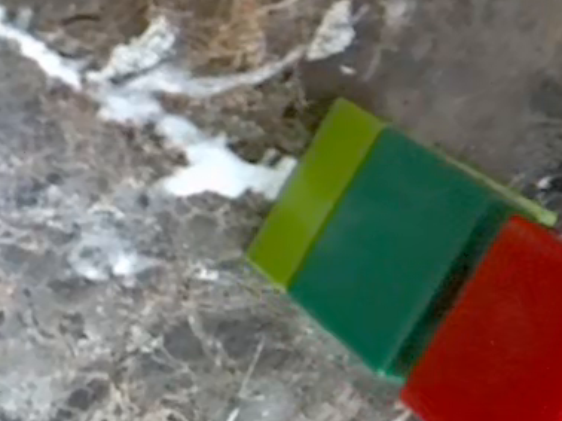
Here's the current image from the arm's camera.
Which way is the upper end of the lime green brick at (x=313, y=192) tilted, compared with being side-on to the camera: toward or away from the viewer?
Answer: Toward the viewer.
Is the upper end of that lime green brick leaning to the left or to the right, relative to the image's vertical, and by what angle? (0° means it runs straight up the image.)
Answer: 30° to the right.
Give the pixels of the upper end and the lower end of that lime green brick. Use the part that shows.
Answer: (x=362, y=108) and (x=264, y=276)
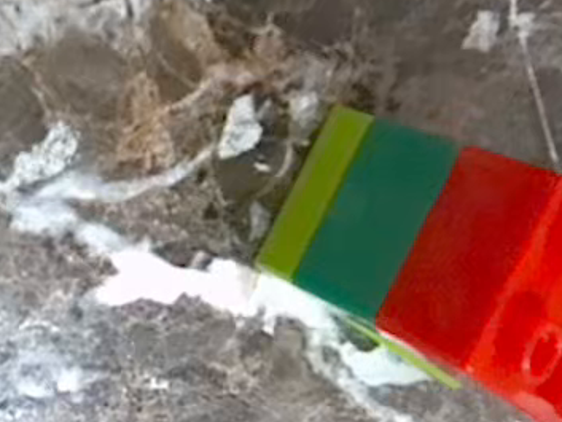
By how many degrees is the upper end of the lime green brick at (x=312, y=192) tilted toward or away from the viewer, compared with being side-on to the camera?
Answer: 4° away from the viewer.
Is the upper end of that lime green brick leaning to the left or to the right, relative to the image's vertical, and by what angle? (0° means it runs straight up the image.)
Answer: 26° to the right.
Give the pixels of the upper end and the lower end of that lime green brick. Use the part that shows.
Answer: (x=353, y=109) and (x=272, y=274)
